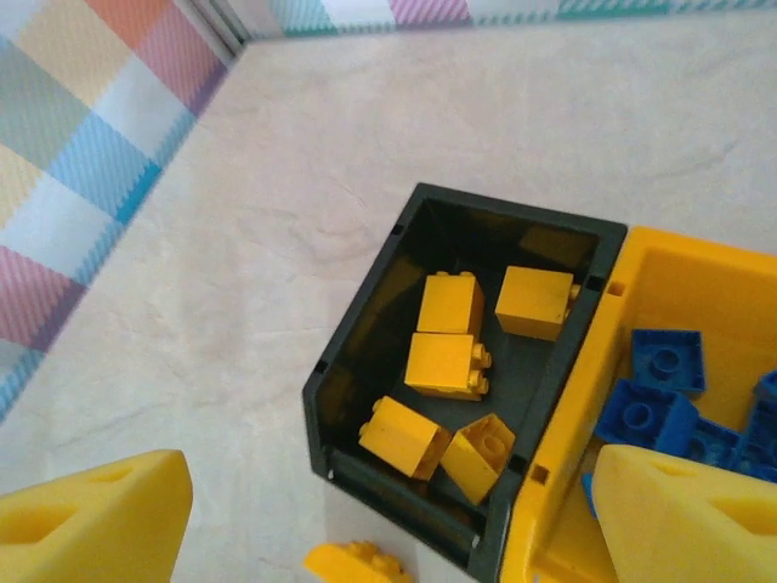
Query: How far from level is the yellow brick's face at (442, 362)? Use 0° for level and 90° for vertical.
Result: 3 deg
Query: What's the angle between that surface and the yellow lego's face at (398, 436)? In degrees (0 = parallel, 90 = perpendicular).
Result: 3 deg
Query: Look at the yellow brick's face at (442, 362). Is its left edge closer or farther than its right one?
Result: farther
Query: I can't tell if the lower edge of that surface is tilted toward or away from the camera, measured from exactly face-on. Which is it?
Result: toward
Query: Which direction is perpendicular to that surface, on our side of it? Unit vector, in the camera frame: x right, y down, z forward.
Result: [-0.42, -0.43, -0.80]
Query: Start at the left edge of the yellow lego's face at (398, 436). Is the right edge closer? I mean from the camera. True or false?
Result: true
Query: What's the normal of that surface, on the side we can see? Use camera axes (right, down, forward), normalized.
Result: [-0.37, -0.42, -0.83]
